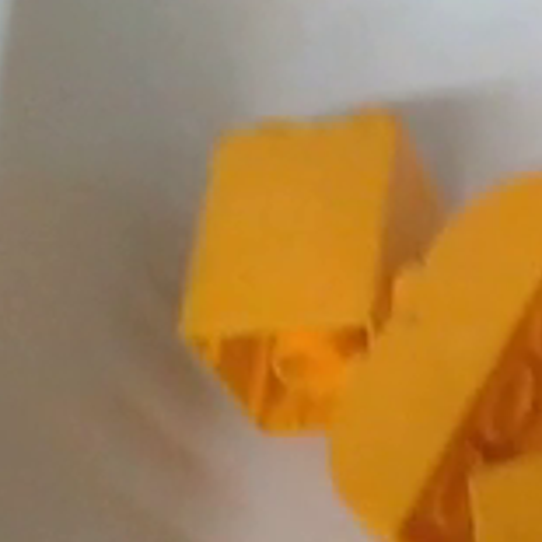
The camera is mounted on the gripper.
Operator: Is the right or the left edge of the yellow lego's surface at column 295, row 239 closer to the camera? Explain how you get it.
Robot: Normal (right, down, forward): (-0.36, -0.58, -0.73)
Result: Right
